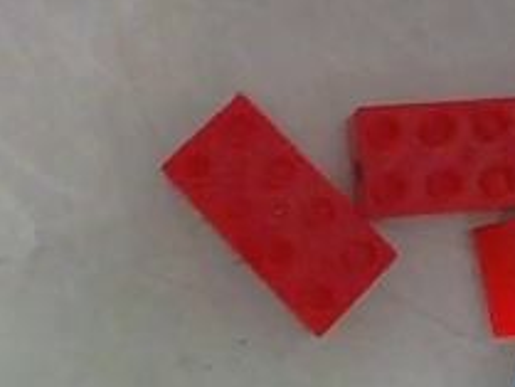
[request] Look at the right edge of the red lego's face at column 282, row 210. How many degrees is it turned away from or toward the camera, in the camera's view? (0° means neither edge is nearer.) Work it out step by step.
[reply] Normal (right, down, forward): [0.04, -0.08, -1.00]
Result: away by 3°
